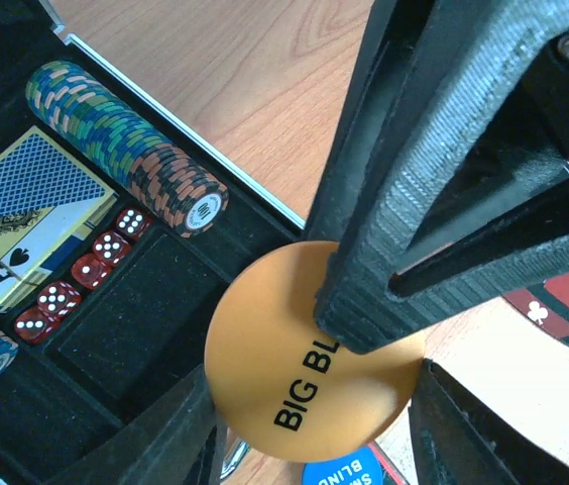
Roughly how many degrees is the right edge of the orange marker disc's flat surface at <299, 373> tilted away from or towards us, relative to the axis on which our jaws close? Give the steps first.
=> Normal (right, down, forward): x=0.05, y=0.13, z=-0.99
Line between the fingertips: x=1.00, y=-0.01, z=-0.08
Result: Away from us by 8 degrees
